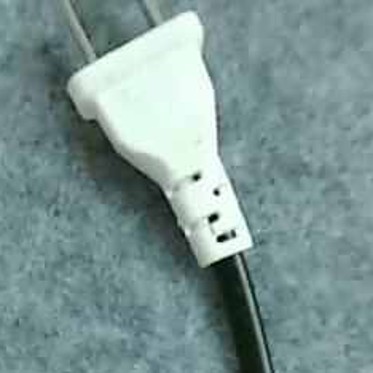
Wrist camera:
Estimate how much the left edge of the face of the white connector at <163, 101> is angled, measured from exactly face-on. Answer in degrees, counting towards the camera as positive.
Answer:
-2
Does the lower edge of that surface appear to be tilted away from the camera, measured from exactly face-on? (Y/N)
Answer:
N
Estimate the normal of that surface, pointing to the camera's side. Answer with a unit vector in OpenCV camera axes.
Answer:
(0.00, -0.21, -0.98)
